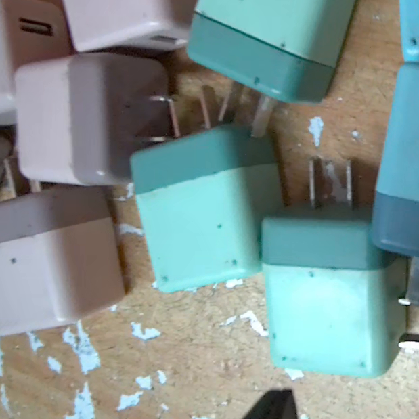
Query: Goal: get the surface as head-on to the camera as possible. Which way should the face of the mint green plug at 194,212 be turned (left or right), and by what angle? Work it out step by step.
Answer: Normal (right, down, forward): [-0.61, 0.15, -0.78]
Result: turn it 39° right
